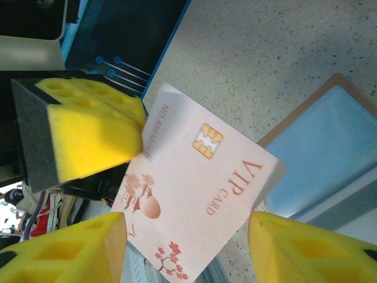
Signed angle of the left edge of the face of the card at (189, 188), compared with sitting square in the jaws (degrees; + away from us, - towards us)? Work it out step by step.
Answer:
Normal (right, down, forward): x=-0.51, y=0.22, z=-0.83
Line between the fingertips: x=1.00, y=-0.01, z=0.01
Result: 31
